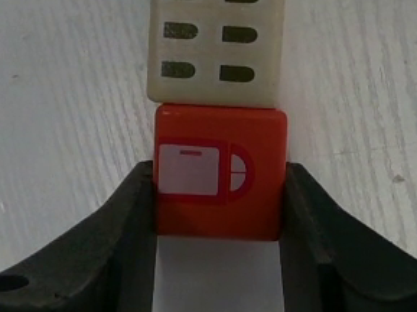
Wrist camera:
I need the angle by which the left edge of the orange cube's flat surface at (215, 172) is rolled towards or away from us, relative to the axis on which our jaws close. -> 1° towards us
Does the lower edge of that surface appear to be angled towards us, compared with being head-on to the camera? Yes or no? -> No
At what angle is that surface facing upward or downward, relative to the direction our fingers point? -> 43° upward
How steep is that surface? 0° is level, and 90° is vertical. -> 5°
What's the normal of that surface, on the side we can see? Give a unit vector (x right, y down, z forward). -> x=-0.01, y=0.23, z=-0.97
